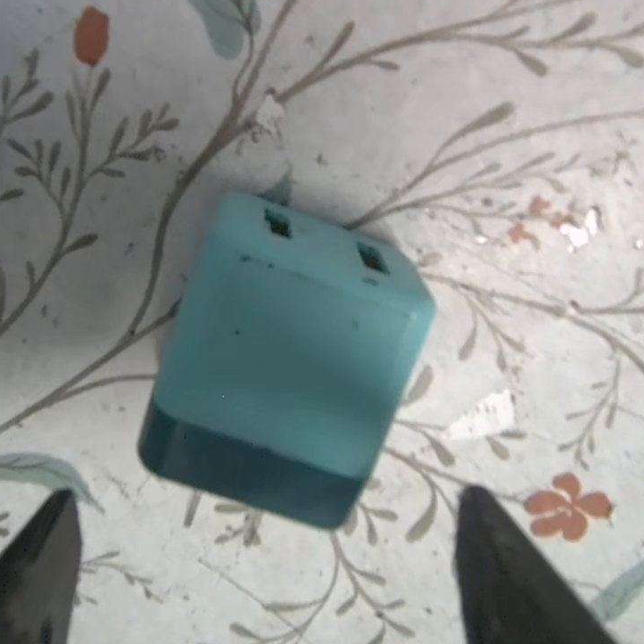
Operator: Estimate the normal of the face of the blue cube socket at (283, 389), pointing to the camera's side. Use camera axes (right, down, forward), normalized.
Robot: x=0.16, y=0.47, z=-0.87
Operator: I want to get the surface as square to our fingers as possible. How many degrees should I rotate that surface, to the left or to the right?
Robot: Turn it 4 degrees left
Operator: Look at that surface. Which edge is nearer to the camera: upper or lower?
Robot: Upper
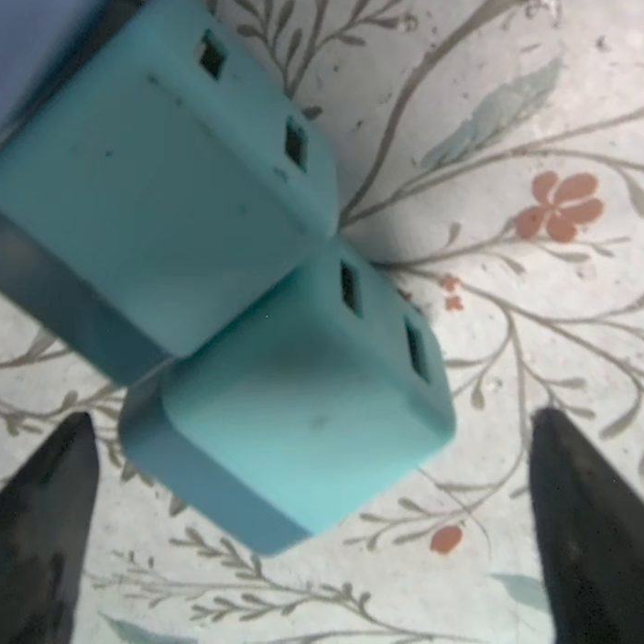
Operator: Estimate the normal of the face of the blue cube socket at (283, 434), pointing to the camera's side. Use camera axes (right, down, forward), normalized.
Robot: x=0.03, y=0.66, z=-0.75
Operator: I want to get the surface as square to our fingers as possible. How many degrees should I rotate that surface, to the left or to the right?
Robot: 0 degrees
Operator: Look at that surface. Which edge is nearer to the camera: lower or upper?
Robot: Upper
